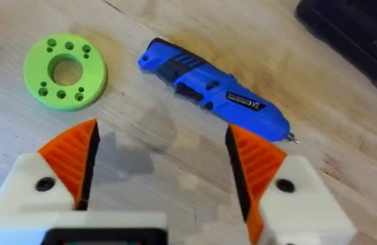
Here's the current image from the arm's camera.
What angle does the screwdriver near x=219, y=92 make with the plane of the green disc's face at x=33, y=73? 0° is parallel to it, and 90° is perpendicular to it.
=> 3 deg
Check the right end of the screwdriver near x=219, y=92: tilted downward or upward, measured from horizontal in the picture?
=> Down
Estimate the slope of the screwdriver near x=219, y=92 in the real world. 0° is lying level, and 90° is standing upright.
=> 3 deg
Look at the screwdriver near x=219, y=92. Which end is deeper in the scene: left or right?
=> Right
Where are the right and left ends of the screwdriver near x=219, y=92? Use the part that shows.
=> x=298, y=142 and x=146, y=46
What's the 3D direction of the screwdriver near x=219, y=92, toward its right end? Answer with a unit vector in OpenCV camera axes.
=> [0.84, 0.53, 0.14]
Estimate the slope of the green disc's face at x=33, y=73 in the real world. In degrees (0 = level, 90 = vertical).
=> 0 deg
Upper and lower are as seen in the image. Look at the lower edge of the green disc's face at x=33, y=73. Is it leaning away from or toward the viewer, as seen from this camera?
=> Toward
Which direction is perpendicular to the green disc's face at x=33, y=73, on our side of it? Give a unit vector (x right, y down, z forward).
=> [0.29, -0.11, -0.95]
